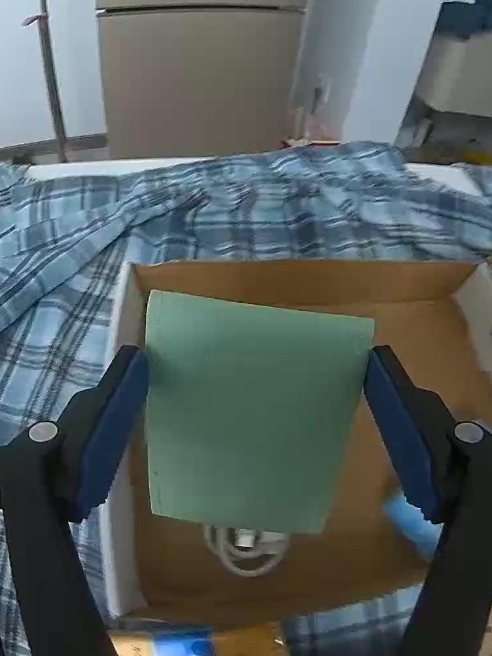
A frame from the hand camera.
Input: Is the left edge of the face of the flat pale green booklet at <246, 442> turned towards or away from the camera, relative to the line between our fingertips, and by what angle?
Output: 2° away from the camera
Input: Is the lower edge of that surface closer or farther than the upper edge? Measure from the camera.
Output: farther
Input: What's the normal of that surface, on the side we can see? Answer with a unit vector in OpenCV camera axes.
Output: x=-0.06, y=0.34, z=-0.94
